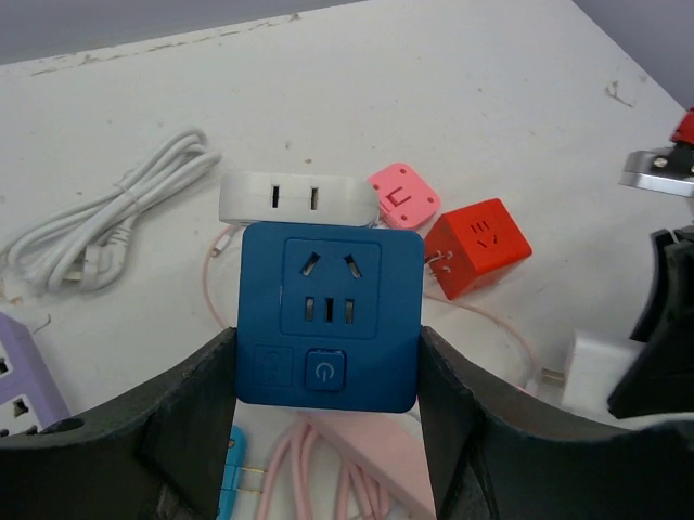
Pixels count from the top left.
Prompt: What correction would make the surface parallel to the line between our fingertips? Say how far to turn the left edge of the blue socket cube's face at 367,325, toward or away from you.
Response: turn it toward me by 3 degrees

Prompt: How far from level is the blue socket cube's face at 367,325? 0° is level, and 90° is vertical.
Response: 26 degrees

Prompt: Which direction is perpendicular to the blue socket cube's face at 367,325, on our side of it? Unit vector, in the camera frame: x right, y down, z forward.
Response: x=-0.05, y=-0.08, z=-1.00

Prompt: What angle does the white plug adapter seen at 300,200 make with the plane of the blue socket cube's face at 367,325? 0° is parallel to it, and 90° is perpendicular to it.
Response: 2 degrees

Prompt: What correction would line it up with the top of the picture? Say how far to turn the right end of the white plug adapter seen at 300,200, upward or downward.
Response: turn it up by 3 degrees

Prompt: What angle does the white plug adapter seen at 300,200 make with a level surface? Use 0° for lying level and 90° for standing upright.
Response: 10 degrees

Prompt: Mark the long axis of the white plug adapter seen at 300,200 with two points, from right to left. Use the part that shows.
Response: 378,205 and 219,195

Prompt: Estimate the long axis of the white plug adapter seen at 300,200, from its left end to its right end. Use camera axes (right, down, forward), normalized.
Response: x=1.00, y=0.06, z=-0.03

